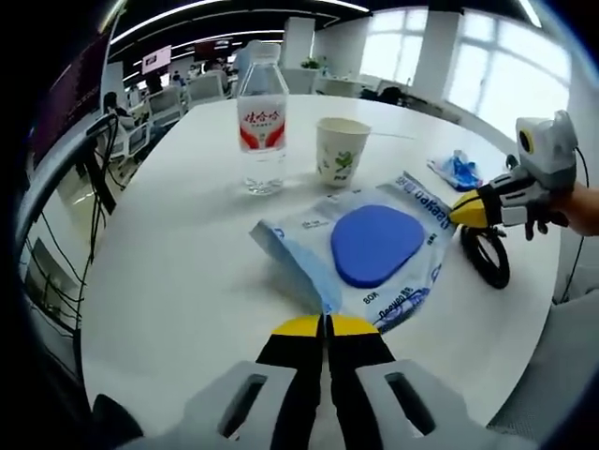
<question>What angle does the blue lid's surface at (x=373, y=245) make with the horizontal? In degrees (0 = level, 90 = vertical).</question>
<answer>1 degree</answer>
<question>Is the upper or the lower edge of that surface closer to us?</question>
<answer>Lower</answer>
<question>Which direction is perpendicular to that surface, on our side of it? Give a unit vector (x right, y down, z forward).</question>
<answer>x=0.03, y=-0.69, z=-0.73</answer>
